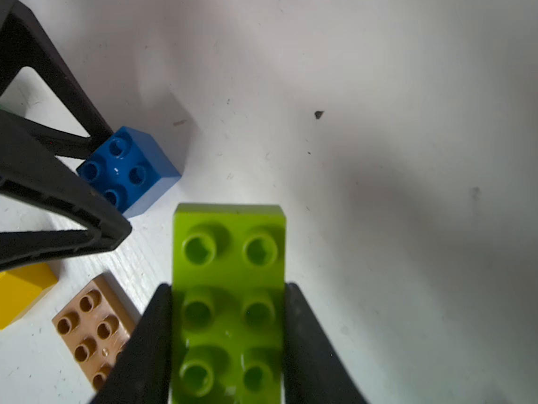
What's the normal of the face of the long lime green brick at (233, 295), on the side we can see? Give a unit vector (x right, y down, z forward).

x=0.15, y=0.21, z=-0.97

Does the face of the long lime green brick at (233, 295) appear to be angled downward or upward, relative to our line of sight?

Down.

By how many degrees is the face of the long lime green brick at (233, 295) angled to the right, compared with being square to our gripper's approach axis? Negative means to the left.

1

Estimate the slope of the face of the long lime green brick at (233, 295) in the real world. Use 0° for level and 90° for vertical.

11°.

